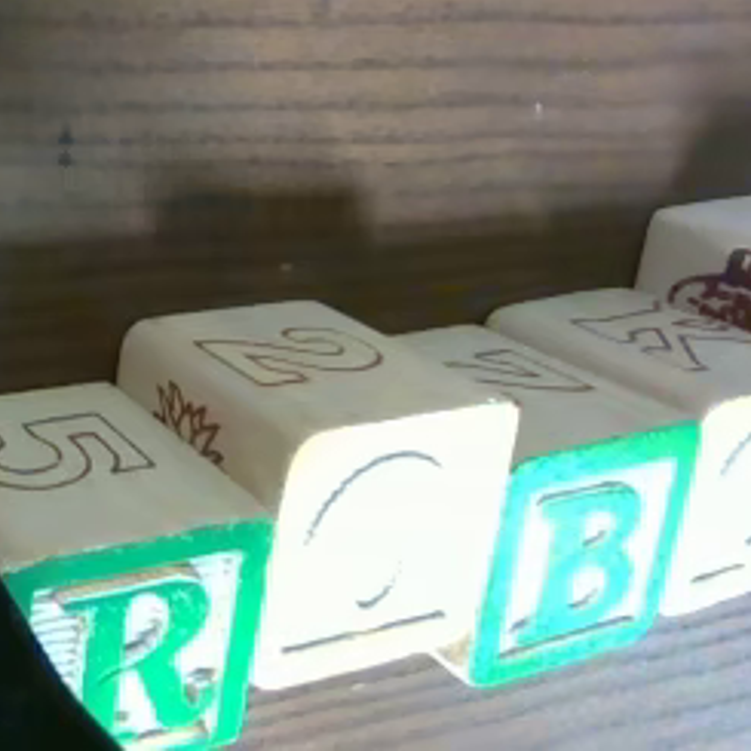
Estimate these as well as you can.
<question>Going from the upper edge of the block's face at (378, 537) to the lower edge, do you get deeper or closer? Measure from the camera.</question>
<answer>deeper</answer>
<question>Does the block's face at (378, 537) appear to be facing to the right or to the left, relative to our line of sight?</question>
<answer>right</answer>
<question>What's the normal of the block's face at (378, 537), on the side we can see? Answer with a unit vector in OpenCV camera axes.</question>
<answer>(0.66, 0.38, -0.64)</answer>
